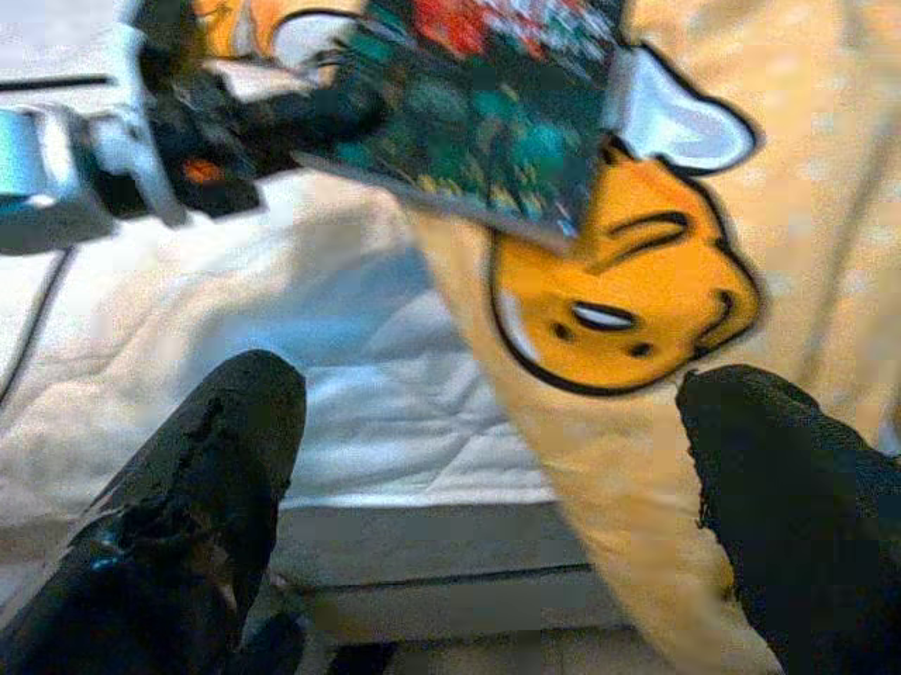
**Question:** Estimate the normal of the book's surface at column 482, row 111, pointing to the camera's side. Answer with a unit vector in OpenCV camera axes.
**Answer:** x=0.12, y=-0.18, z=-0.98

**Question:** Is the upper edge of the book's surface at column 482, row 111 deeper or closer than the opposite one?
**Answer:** Deeper

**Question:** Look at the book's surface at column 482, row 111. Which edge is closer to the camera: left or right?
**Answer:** The left edge

